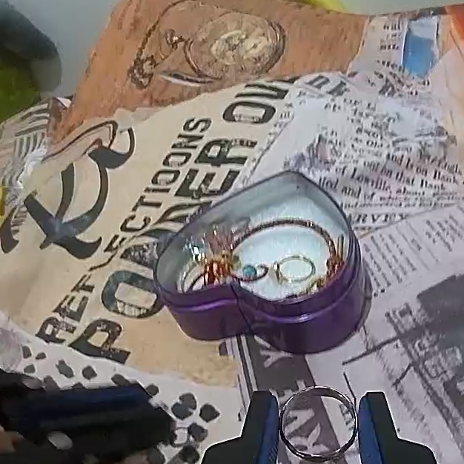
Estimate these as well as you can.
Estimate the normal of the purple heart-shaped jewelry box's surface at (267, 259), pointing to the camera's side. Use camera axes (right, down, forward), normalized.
[-0.27, -0.77, -0.57]
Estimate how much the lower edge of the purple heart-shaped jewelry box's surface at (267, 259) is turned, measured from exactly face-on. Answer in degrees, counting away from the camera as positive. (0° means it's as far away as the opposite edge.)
-49
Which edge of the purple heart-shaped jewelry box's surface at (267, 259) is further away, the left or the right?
left
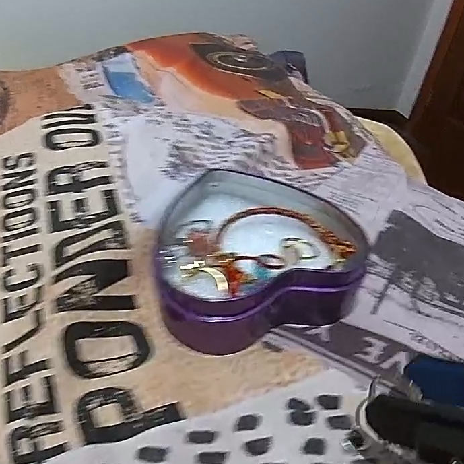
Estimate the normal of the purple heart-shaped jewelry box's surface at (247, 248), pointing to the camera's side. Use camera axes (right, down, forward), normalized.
[0.07, -0.80, -0.59]
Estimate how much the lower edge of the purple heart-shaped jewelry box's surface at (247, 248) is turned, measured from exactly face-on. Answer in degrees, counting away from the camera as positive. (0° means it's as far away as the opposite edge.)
-51
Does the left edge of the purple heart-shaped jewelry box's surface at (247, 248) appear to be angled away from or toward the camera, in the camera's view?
toward
